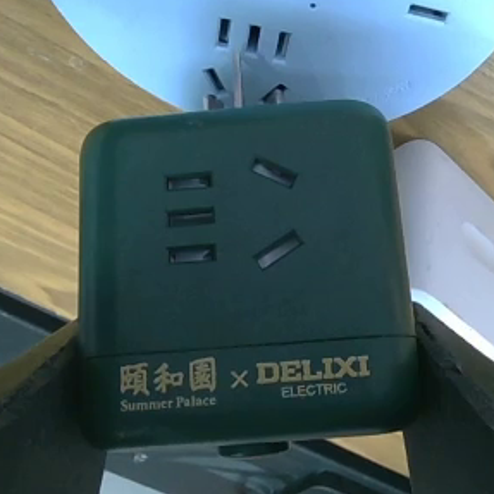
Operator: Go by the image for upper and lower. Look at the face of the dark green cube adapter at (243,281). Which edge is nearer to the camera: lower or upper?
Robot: Lower
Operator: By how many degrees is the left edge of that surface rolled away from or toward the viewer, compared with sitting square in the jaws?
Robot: 1 deg away
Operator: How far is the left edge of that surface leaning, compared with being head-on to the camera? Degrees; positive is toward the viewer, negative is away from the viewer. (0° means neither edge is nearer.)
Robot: -5
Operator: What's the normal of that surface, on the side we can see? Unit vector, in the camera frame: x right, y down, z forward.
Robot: x=-0.08, y=-0.23, z=-0.97
